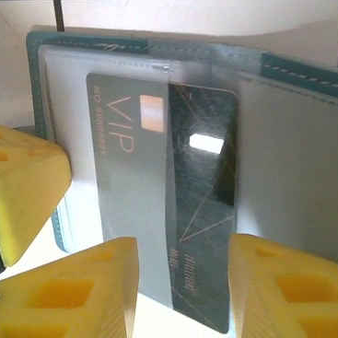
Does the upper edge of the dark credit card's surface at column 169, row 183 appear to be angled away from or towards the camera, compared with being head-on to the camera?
Towards the camera
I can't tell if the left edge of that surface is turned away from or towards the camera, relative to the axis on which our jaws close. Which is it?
Away from the camera
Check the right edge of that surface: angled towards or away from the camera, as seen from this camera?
Towards the camera
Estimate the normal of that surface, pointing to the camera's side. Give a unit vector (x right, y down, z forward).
x=-0.55, y=0.39, z=-0.74
